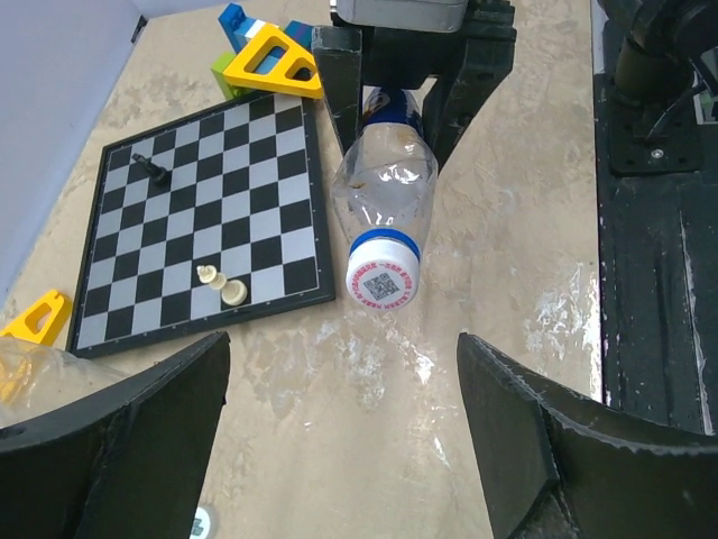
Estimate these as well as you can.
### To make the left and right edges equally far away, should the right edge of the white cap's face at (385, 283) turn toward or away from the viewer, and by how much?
Turn it 6° away from the viewer

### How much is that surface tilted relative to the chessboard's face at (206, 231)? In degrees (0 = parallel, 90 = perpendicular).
61°

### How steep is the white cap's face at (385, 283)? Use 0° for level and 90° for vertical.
62°

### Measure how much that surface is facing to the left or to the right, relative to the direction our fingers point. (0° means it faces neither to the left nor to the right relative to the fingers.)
7° left

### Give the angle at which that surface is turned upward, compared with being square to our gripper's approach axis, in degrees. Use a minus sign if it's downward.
11

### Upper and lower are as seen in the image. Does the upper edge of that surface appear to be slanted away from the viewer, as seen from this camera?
No

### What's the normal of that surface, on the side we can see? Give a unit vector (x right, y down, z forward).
(-0.13, 0.60, -0.79)

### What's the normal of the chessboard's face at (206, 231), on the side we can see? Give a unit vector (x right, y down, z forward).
(-0.29, -0.41, -0.86)

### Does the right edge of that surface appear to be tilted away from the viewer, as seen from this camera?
No

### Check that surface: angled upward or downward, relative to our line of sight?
Up

